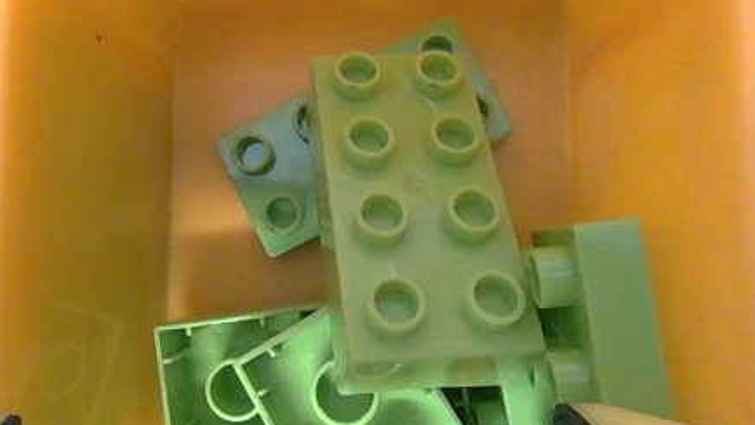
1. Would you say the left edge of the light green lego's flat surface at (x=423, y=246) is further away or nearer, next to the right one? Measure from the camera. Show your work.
Normal (right, down, forward): [0.10, -0.44, -0.89]
Result: Nearer.
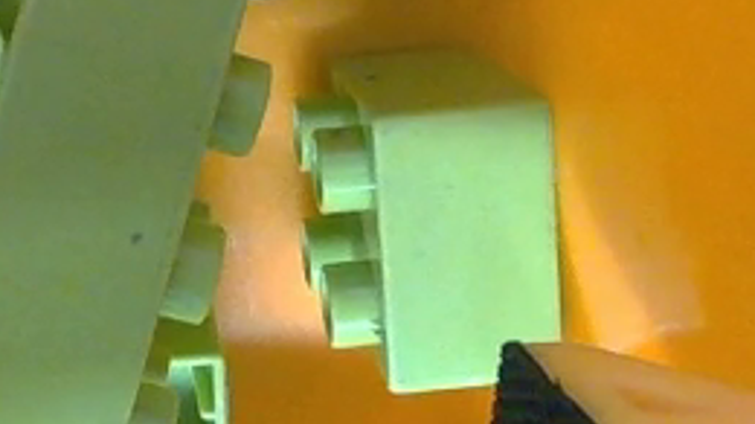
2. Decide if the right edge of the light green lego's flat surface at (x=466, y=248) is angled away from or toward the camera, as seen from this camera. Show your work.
Normal (right, down, forward): [0.32, 0.26, -0.91]
Result: Away.
